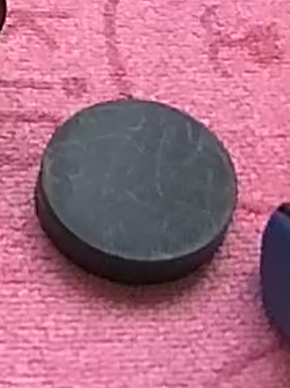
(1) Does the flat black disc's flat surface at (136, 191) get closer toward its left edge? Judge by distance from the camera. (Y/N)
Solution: Y
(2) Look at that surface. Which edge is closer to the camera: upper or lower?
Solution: Lower
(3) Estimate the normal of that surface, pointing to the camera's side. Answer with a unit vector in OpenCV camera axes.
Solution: x=0.17, y=-0.57, z=-0.81
